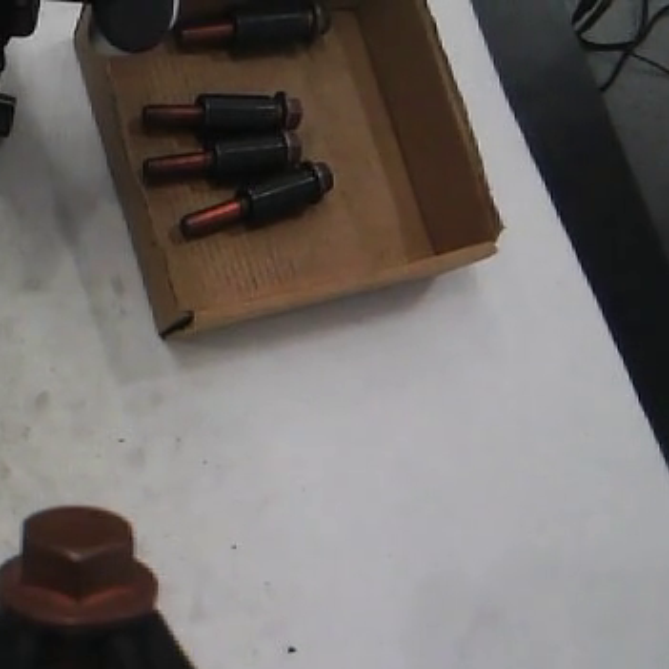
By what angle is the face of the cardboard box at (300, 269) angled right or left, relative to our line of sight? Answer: Right by 27°
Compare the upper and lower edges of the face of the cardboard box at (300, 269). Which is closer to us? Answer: Lower
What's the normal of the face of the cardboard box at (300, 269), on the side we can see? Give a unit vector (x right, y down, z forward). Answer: x=0.46, y=-0.24, z=-0.86
